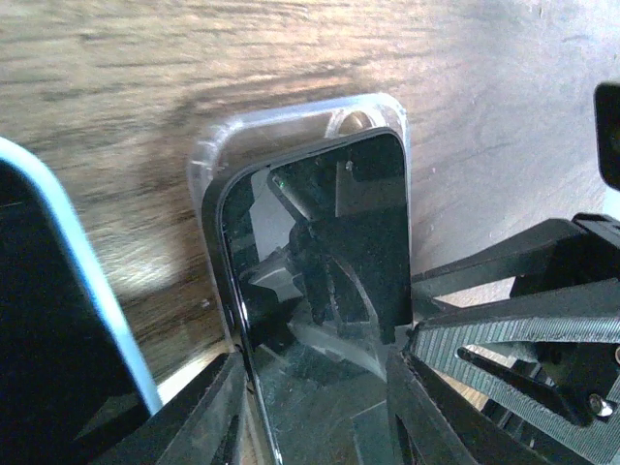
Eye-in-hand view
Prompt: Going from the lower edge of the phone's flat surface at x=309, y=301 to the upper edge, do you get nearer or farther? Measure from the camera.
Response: Nearer.

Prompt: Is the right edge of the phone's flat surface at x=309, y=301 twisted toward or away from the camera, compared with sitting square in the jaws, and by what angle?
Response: 39 degrees away.

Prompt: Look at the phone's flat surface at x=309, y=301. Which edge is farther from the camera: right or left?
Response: Right.

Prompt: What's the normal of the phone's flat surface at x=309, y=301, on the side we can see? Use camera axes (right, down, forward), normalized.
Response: [0.62, 0.16, -0.77]

